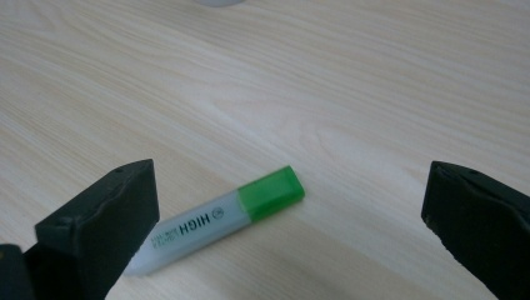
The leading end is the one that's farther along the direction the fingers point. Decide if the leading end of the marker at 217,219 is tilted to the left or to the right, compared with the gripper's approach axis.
right
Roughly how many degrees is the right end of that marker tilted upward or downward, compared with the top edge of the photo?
up by 25°
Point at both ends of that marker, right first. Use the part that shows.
298,180 and 120,265
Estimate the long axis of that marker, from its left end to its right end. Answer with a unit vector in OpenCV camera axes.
[0.89, -0.39, 0.21]
